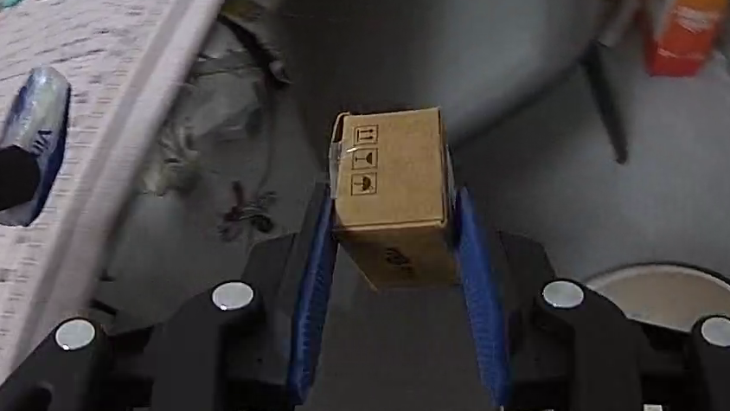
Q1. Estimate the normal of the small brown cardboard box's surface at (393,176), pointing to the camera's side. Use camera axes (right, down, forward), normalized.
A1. [-0.22, -0.41, -0.89]

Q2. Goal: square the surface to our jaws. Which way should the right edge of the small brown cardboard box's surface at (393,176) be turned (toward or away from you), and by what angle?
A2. Turn it 10° away from me

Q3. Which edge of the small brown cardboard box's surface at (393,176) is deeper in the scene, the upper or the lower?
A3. Upper

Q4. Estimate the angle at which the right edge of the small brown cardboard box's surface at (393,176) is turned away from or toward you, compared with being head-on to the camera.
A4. 11° toward

